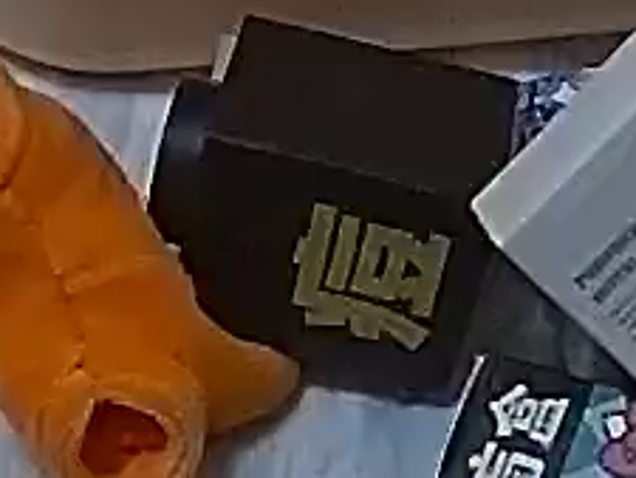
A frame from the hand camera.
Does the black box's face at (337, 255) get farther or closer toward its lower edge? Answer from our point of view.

farther

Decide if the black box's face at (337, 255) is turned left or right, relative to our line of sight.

left

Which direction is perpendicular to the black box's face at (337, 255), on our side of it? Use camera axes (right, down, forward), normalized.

[-0.16, 0.54, -0.83]

